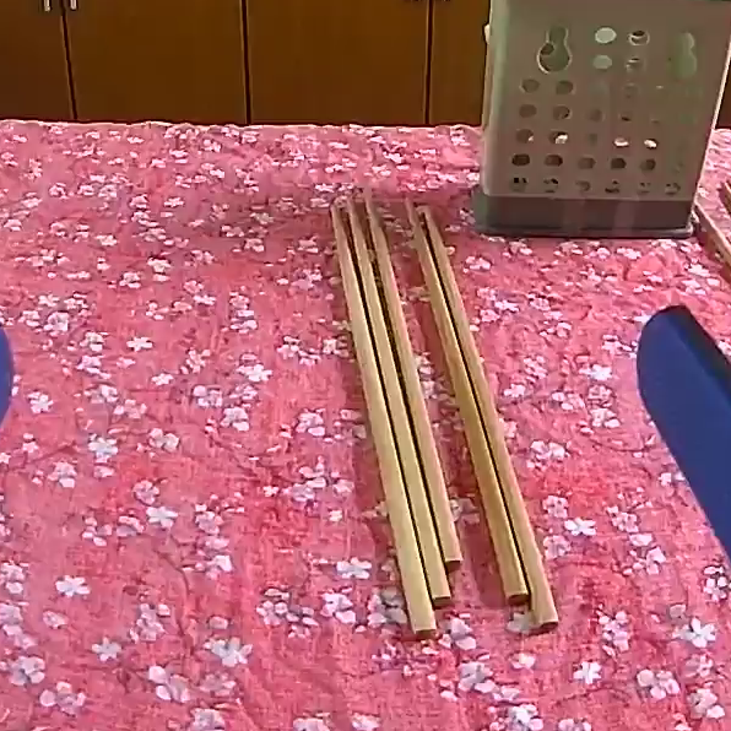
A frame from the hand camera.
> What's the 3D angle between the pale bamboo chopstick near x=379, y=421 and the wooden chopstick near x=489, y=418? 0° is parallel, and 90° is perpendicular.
3 degrees
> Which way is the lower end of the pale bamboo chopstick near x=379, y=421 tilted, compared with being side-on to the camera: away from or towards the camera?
towards
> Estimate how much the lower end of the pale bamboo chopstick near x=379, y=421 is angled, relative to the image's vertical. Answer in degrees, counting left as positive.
-12
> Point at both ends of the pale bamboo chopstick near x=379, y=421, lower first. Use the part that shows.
x=424, y=635 and x=335, y=203
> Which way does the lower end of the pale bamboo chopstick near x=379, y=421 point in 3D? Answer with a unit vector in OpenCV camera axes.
(0.13, 0.66, -0.74)
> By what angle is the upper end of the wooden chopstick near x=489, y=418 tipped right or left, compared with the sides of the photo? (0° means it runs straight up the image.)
17 degrees left
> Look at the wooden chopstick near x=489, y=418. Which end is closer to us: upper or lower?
lower
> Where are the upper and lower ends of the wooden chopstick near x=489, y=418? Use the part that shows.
x=424, y=206 and x=550, y=627
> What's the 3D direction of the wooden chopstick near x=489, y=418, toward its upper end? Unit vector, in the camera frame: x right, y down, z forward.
(-0.08, -0.66, 0.75)
